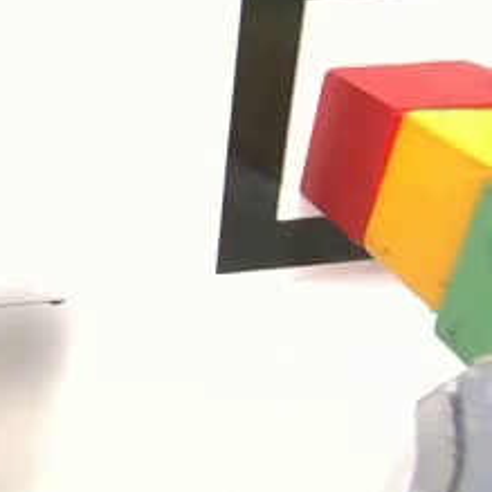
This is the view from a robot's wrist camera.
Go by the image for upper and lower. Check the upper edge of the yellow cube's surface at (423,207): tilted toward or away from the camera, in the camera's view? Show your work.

Normal (right, down, forward): (-0.92, 0.09, -0.38)
Result: toward

